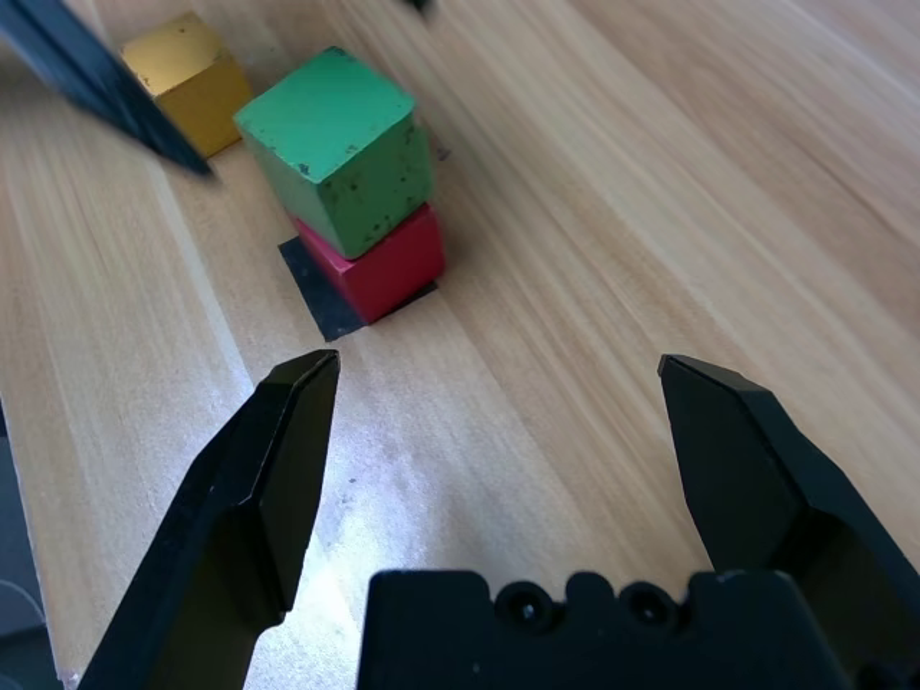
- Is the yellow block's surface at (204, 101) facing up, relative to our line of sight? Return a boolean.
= false
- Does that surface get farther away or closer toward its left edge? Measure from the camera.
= closer
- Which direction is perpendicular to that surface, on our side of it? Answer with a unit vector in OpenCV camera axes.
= x=0.64, y=0.65, z=-0.40
